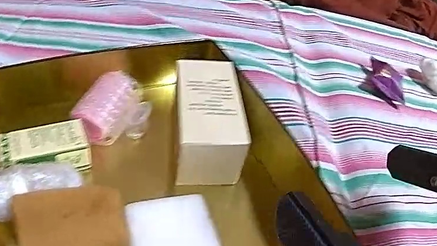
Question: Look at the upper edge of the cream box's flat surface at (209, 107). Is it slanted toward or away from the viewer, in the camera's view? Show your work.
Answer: Normal (right, down, forward): [0.17, -0.68, -0.71]
Result: Away

